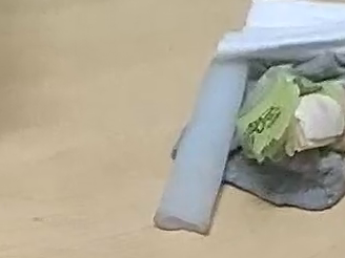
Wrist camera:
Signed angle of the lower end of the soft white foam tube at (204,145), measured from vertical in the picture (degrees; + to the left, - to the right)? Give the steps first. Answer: Ends: lower (176,232); upper (231,57)
Result: 17
